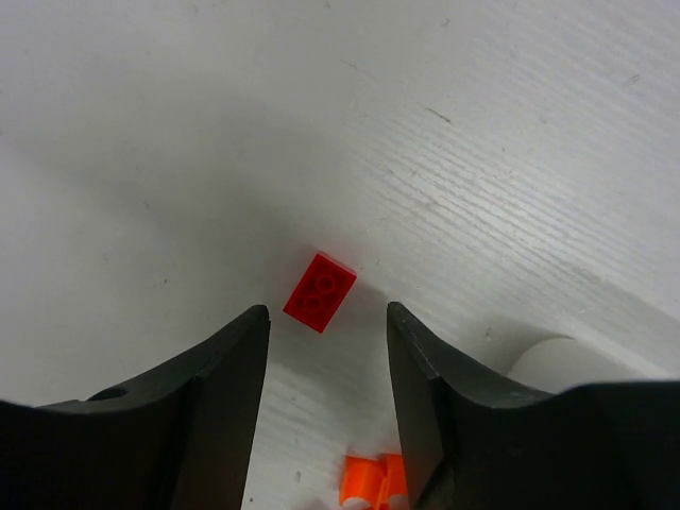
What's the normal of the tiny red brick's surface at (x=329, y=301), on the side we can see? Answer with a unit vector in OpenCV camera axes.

[-0.02, 0.14, -0.99]

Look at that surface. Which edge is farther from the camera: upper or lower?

The lower edge

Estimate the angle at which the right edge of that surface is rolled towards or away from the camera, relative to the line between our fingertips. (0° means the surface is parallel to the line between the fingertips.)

Towards the camera by 1°

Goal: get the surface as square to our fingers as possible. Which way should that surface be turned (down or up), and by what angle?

Turn it down by 41°

